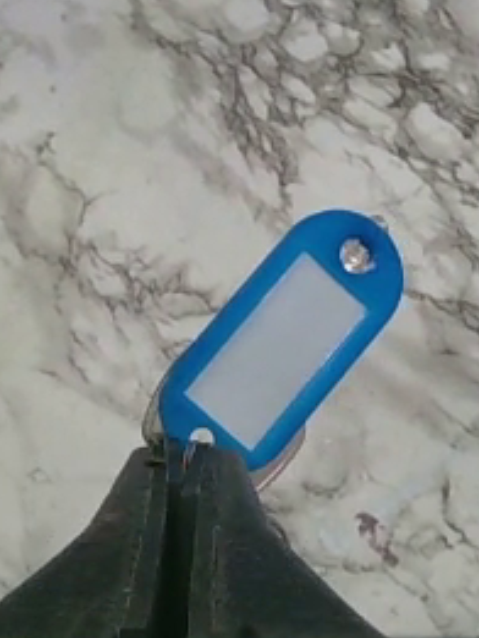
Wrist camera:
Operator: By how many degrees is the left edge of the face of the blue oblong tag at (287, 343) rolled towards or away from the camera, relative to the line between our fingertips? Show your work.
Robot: Normal (right, down, forward): [0.17, -0.14, -0.97]
Line between the fingertips: [1.00, -0.02, -0.01]
Result: towards the camera by 10 degrees
